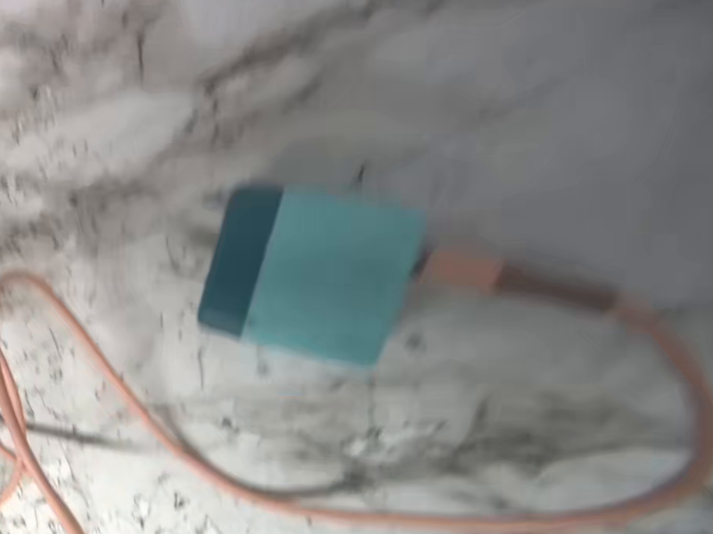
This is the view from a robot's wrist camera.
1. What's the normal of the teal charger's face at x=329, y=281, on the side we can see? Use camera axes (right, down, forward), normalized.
[0.18, 0.01, -0.98]
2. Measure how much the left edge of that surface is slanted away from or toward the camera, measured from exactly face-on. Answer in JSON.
{"direction": "toward", "degrees": 9}
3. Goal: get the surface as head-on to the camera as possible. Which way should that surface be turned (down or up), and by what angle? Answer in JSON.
{"turn": "up", "degrees": 2}
